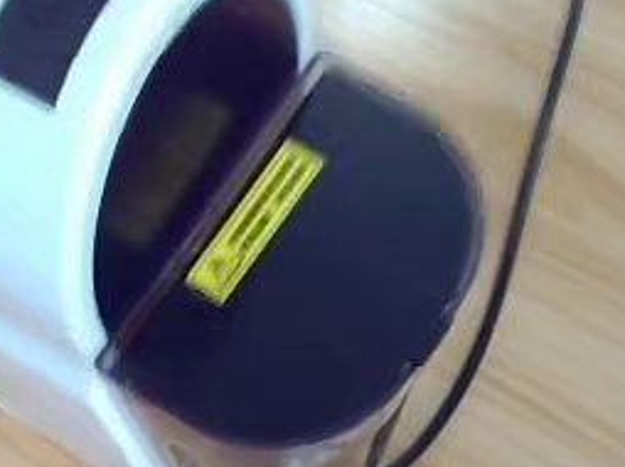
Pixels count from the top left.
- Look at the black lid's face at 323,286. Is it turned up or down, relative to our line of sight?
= up
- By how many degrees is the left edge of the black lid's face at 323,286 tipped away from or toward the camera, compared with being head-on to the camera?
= 2 degrees toward
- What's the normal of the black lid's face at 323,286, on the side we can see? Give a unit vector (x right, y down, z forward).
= (0.01, -0.55, -0.84)
